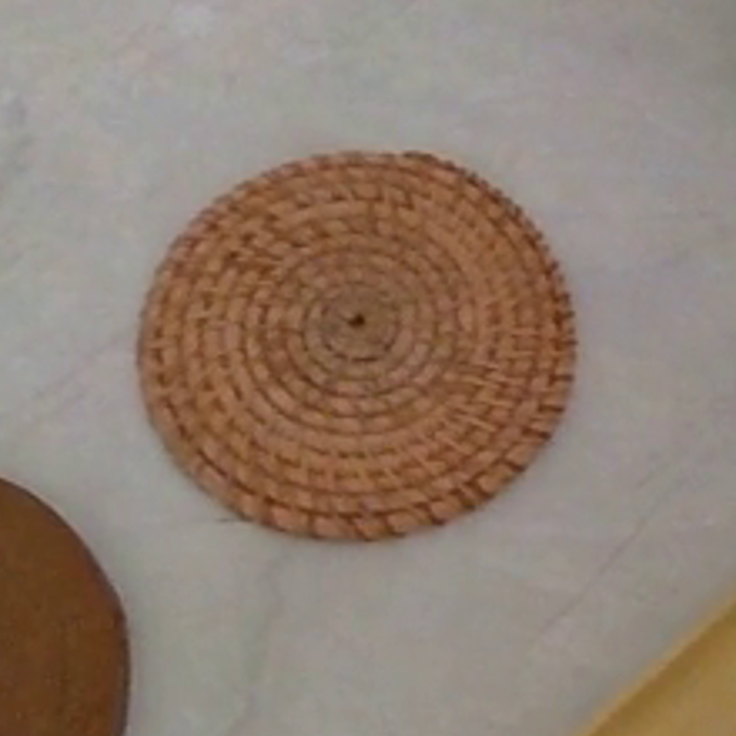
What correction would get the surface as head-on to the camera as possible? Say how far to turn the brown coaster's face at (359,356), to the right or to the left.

Turn it 5 degrees to the right

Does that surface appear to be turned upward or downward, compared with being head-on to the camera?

Upward

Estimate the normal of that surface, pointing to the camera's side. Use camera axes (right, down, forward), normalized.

[-0.07, -0.44, -0.90]

